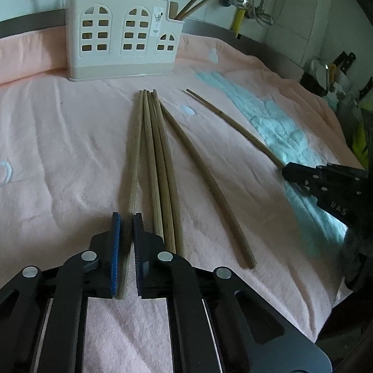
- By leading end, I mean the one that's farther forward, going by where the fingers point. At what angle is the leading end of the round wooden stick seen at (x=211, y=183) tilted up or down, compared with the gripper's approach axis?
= up by 37°
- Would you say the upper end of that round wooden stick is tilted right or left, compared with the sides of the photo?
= left
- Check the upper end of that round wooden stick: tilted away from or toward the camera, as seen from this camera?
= away
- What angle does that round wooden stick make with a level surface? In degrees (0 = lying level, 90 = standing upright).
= 0°
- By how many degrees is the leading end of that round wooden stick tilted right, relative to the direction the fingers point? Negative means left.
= -19
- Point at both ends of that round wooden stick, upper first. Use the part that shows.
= (x=159, y=103) and (x=253, y=268)
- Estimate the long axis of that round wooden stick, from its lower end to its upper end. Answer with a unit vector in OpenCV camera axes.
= (-0.42, -0.80, 0.42)
